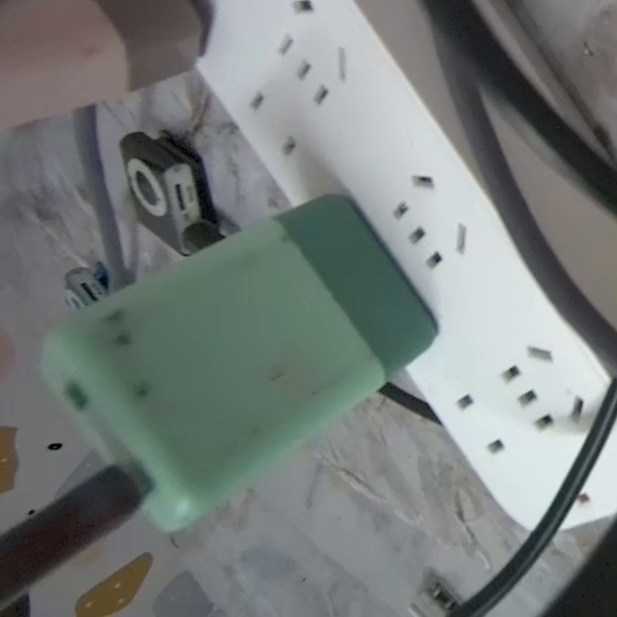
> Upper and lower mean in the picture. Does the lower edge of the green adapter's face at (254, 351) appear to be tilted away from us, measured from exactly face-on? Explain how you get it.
Normal (right, down, forward): (0.25, -0.29, -0.92)
Result: nope
